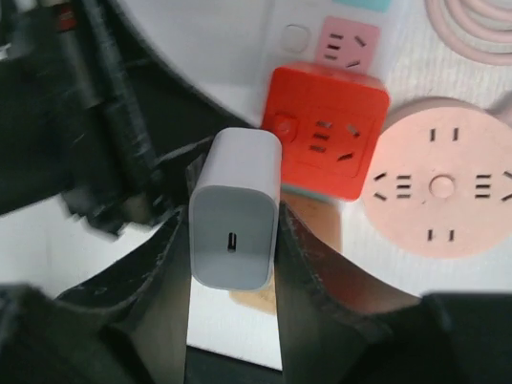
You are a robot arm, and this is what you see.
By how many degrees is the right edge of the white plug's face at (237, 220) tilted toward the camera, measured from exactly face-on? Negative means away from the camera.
10
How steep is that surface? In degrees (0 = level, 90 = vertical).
11 degrees
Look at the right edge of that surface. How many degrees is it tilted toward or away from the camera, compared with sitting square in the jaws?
toward the camera by 8 degrees
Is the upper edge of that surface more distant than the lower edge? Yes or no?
no
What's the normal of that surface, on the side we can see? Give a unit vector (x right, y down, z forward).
[-0.10, 0.47, -0.88]
